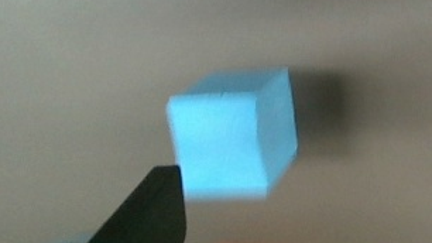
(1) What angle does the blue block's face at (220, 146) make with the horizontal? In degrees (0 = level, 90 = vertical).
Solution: 3 degrees
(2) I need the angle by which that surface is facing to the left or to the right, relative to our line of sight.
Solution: left by 24 degrees
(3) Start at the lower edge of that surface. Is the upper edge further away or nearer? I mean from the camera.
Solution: nearer
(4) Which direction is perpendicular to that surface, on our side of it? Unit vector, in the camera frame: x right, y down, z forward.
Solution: [-0.39, 0.32, -0.86]
